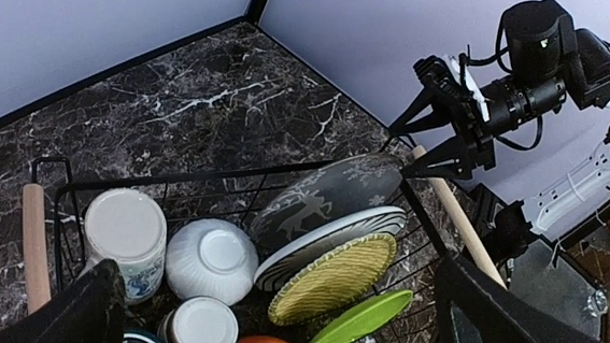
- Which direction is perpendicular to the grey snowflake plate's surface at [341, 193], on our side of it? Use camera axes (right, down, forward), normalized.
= (0.23, 0.57, -0.79)
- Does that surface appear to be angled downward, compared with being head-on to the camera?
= yes
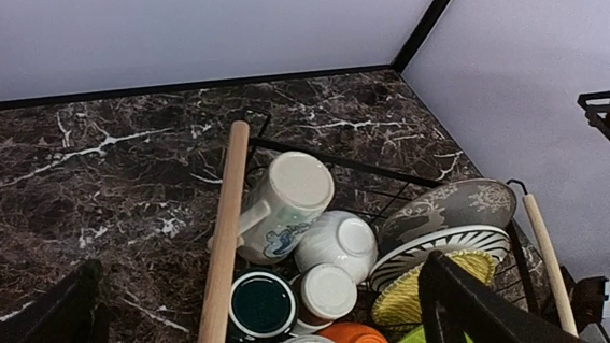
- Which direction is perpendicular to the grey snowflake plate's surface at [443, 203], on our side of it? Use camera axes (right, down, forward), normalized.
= (-0.03, 0.65, -0.76)
